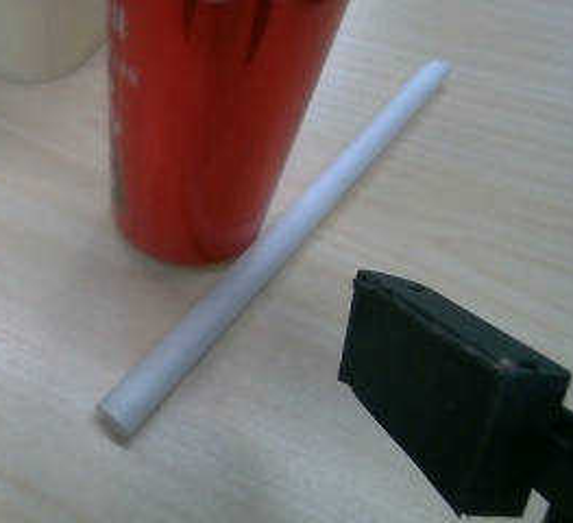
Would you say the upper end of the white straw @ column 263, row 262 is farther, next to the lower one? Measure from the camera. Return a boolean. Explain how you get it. Ends: upper column 445, row 61; lower column 110, row 429
Axis, lower to upper (right, down, forward): x=0.50, y=-0.61, z=0.61
Result: true
